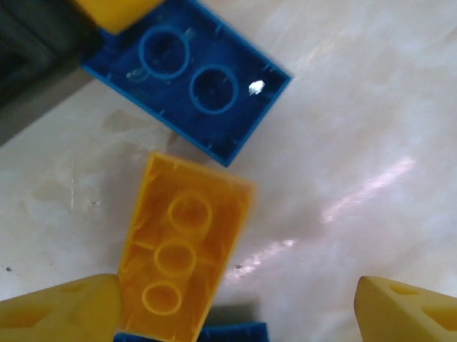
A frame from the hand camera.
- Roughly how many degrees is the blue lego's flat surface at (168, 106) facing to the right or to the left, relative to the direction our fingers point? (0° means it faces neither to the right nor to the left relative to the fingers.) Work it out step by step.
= Normal (right, down, forward): (0.09, 0.26, -0.96)
Fingers: (0.03, -0.40, 0.91)
Result: 7 deg right
